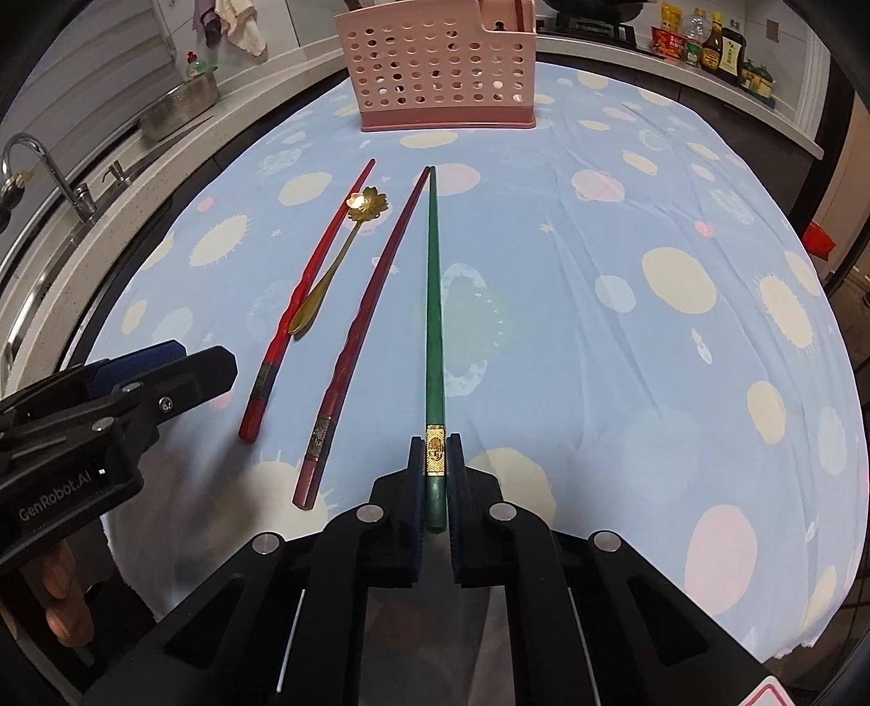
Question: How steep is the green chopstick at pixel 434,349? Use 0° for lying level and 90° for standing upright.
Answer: 2°

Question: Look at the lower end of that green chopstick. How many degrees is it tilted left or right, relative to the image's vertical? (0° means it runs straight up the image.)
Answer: 1° right

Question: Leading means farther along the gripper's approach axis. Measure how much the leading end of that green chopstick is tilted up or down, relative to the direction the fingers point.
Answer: 45° up

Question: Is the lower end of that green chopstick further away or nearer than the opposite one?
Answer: Nearer

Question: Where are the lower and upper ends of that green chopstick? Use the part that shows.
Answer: 437,533 and 432,166

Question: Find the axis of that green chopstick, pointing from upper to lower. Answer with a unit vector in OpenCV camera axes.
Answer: x=0.01, y=0.84, z=-0.54

